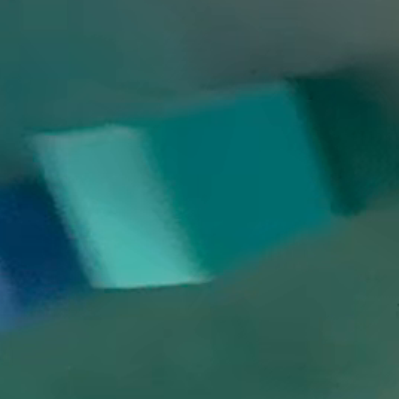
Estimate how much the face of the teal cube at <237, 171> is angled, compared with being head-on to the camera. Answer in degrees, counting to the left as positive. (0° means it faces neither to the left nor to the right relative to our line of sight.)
-27
